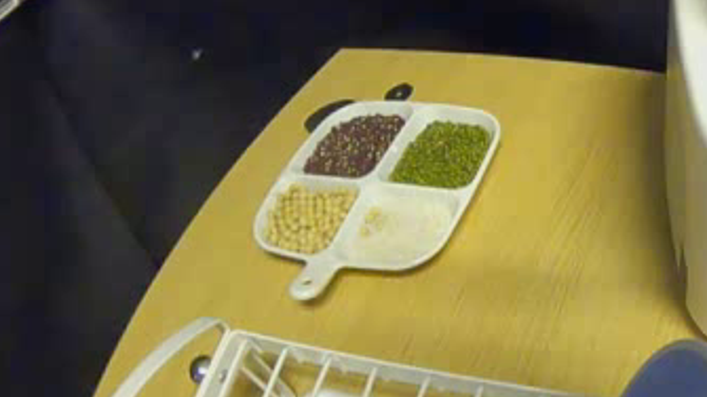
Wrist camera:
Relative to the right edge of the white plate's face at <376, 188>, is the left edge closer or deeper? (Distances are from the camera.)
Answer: deeper
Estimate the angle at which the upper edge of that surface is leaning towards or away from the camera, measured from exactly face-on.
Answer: 46° away from the camera
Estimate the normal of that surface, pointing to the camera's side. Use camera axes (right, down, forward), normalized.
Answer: x=-0.35, y=-0.67, z=-0.66
